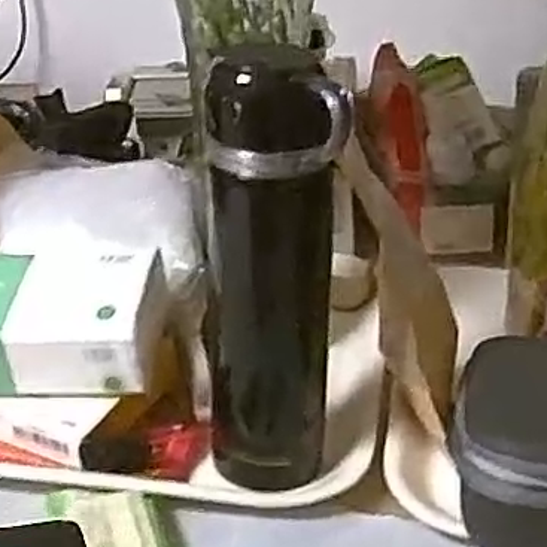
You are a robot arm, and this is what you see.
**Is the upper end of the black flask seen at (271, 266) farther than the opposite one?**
no

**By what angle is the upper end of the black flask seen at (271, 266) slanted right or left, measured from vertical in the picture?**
right by 2 degrees

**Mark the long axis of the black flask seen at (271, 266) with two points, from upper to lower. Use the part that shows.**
(274, 44) and (261, 489)

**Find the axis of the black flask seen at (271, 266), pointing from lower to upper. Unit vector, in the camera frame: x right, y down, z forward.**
[0.04, -0.88, -0.47]

